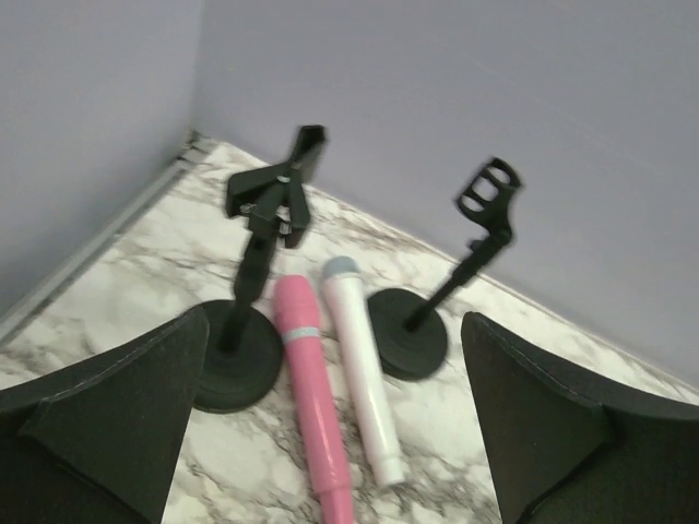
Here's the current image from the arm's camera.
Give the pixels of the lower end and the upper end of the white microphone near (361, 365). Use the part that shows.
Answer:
(390, 485) and (336, 257)
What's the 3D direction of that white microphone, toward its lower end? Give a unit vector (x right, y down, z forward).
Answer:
[0.21, 0.84, -0.50]
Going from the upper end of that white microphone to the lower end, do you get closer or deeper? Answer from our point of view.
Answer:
Closer.
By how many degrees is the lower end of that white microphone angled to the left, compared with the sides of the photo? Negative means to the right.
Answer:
-13
